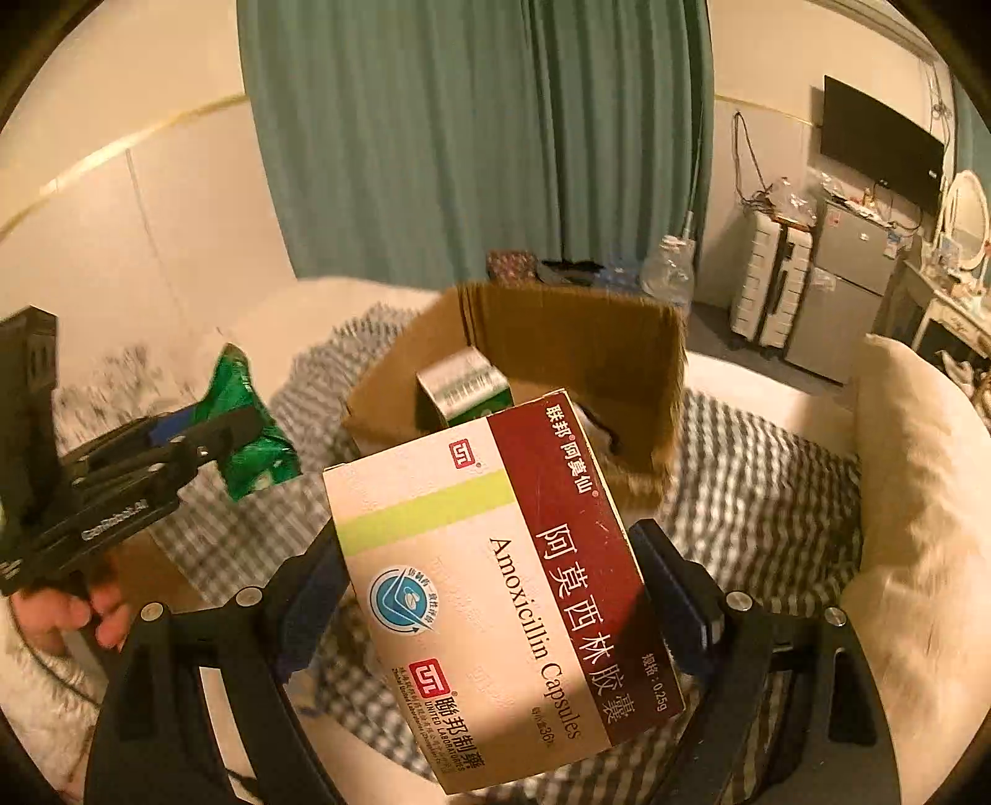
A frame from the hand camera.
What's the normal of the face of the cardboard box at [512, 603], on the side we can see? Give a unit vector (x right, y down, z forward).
x=-0.05, y=-0.39, z=-0.92
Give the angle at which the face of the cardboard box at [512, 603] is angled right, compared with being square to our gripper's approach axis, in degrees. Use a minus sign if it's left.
-4
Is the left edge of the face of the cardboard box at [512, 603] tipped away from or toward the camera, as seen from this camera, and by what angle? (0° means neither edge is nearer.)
0 degrees.
